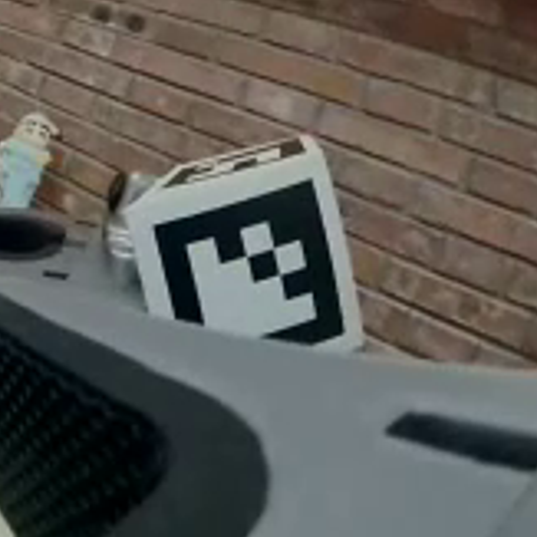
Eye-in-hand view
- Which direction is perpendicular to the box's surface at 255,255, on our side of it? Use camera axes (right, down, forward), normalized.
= x=0.26, y=0.26, z=-0.93
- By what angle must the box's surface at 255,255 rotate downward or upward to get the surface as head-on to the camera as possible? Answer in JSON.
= {"turn": "up", "degrees": 14}
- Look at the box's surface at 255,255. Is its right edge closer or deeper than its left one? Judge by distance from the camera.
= Deeper
